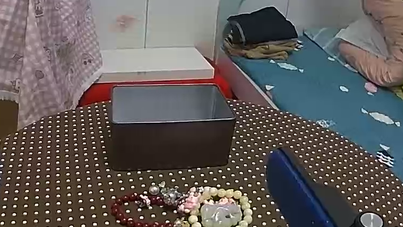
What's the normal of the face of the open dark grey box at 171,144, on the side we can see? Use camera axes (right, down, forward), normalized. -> (0.22, 0.51, -0.83)
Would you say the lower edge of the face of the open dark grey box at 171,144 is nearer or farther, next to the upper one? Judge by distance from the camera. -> Farther.
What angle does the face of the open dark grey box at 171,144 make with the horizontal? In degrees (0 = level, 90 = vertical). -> 89 degrees.
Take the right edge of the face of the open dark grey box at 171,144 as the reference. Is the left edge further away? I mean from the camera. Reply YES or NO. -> NO
